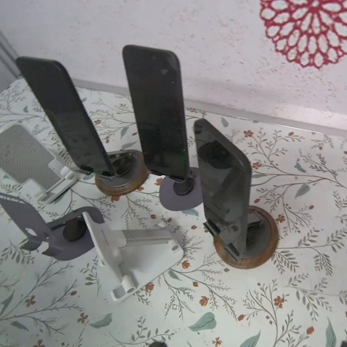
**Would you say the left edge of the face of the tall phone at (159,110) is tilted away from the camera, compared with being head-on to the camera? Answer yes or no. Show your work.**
Normal (right, down, forward): (-0.57, 0.46, -0.68)
Result: yes

